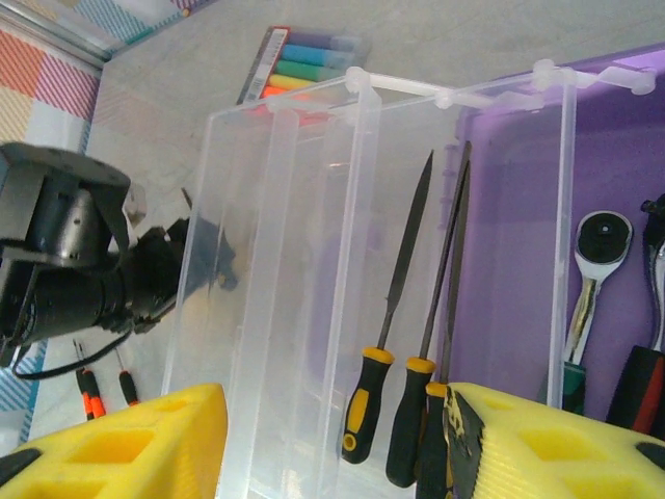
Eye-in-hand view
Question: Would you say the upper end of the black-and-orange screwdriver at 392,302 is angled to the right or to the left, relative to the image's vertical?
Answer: to the right

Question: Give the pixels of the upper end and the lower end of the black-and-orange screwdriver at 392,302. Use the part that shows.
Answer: 432,151 and 349,462

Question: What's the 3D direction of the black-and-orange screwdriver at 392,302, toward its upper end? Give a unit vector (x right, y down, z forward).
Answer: x=0.27, y=-0.95, z=0.14

